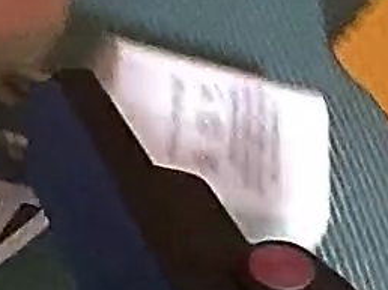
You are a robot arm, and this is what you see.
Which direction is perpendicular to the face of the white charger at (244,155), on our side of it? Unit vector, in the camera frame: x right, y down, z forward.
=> [0.48, -0.32, -0.82]
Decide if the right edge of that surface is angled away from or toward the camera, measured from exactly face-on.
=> away
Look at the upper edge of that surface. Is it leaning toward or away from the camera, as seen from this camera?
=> away
